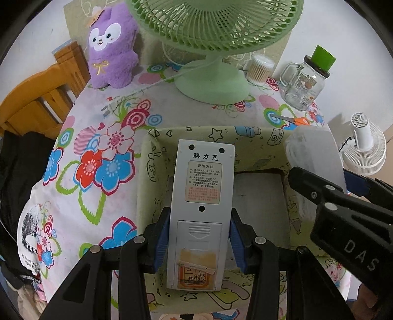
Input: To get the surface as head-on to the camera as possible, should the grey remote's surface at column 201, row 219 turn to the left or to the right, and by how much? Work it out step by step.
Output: Normal (right, down, forward): x=0.04, y=-0.25, z=-0.97
Result: turn it to the left by 4°
